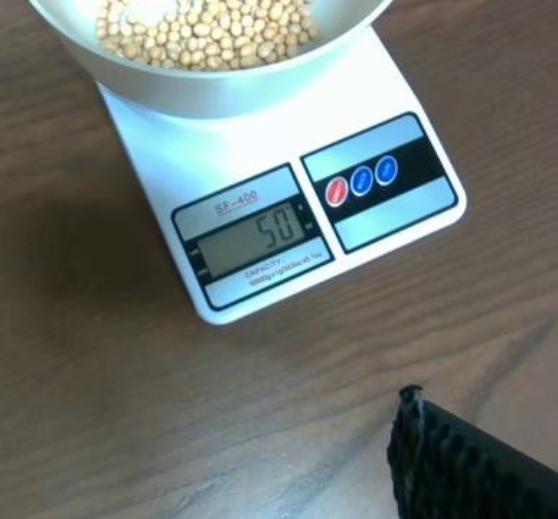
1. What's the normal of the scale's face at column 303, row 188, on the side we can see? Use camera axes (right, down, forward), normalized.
(0.22, -0.14, -0.96)
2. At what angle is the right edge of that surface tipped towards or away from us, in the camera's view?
away by 16 degrees
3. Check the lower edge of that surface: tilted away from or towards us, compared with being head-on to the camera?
towards
